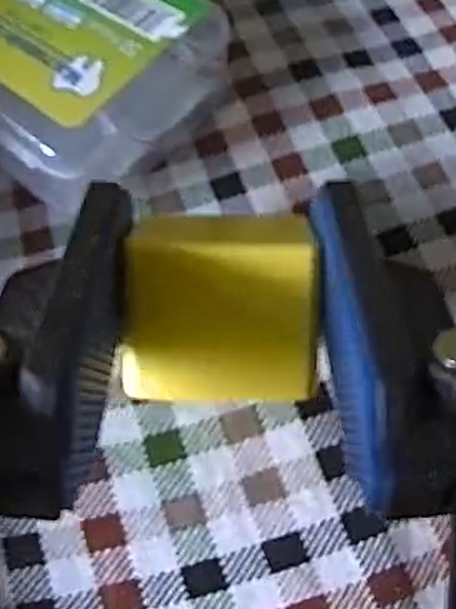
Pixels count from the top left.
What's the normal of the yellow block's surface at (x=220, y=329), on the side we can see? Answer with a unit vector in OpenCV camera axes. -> (-0.08, 0.43, -0.90)
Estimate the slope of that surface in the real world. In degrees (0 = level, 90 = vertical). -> 52°
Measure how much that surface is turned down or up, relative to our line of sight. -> 27° down
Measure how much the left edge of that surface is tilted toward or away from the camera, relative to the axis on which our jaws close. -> 6° away
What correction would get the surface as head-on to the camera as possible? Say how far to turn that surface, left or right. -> turn it 6° right
